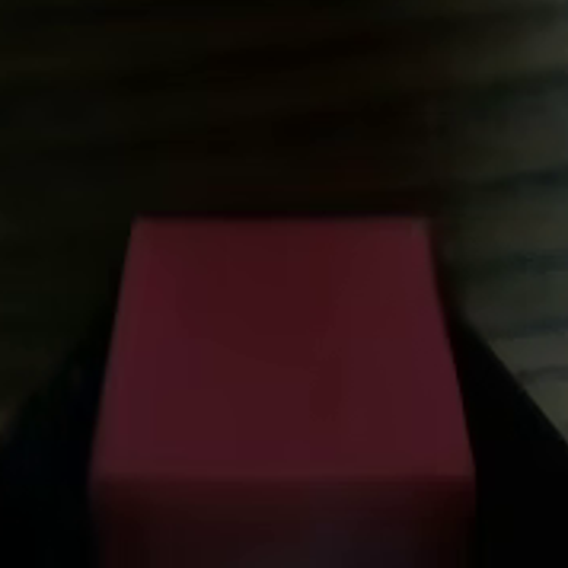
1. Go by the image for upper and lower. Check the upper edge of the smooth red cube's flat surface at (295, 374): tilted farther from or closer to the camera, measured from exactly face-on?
farther
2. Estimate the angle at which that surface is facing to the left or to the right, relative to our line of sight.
2 deg right
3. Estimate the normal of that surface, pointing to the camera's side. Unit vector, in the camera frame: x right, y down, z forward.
(0.02, -0.69, -0.72)
